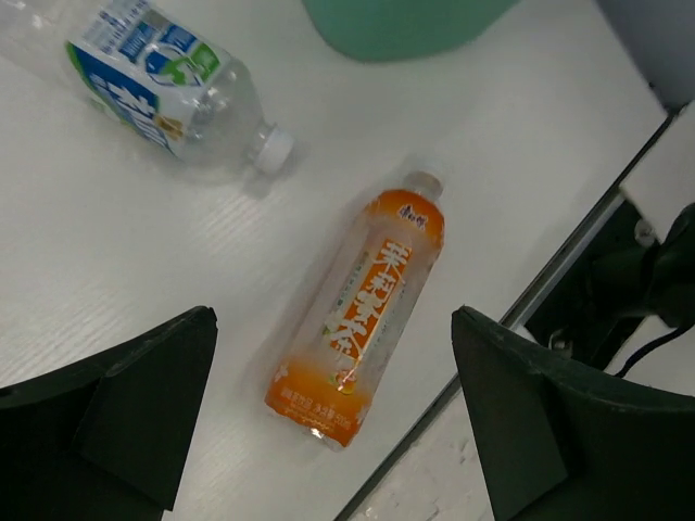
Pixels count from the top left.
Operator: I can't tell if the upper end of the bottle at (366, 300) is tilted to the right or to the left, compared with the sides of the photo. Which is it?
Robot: Right
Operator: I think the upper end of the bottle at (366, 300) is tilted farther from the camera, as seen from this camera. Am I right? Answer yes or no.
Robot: Yes
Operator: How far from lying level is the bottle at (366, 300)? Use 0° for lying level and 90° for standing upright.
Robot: 3 degrees
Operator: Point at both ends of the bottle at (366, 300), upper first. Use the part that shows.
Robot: (425, 171) and (304, 434)
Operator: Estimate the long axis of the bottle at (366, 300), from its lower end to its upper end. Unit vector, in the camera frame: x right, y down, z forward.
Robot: (0.42, -0.84, 0.34)
